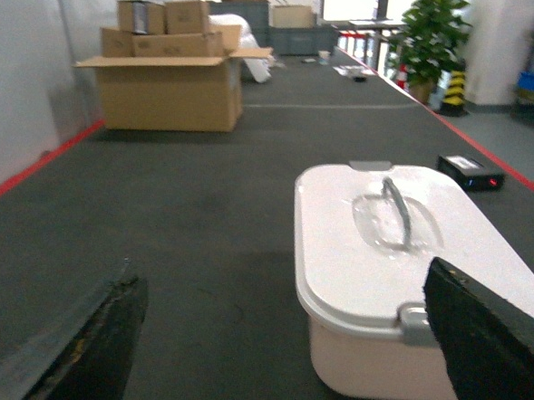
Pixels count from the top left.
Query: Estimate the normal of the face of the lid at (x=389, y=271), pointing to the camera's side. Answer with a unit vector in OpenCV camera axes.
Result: [0.00, -0.87, -0.49]
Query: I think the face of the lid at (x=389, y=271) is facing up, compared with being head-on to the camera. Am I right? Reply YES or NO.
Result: YES
